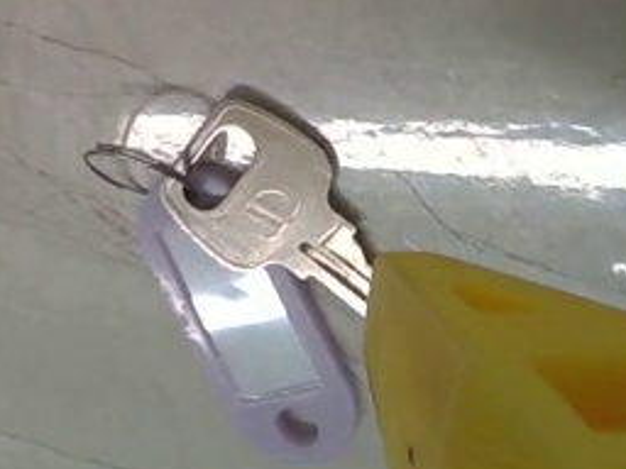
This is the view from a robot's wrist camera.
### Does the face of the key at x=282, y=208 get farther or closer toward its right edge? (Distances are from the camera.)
closer

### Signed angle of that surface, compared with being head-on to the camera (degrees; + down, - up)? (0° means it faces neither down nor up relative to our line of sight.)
28

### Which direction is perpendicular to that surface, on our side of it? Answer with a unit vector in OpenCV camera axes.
(-0.30, 0.47, -0.83)

